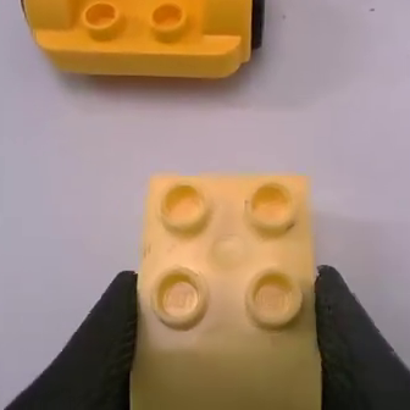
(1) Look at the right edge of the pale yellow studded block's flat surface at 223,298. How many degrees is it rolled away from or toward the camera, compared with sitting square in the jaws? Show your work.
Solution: Normal (right, down, forward): [-0.07, -0.29, -0.95]
Line between the fingertips: [1.00, -0.01, -0.04]
Result: 2° toward the camera
